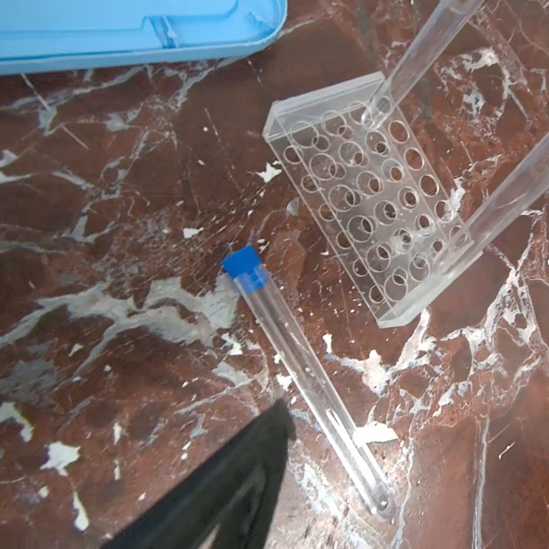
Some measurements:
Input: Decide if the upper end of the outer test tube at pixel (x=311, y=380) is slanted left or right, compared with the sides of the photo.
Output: left
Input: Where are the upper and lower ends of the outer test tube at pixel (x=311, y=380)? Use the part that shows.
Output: (x=237, y=251) and (x=390, y=519)
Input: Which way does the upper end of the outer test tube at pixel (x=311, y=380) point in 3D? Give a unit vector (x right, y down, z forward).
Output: x=-0.49, y=-0.87, z=-0.03
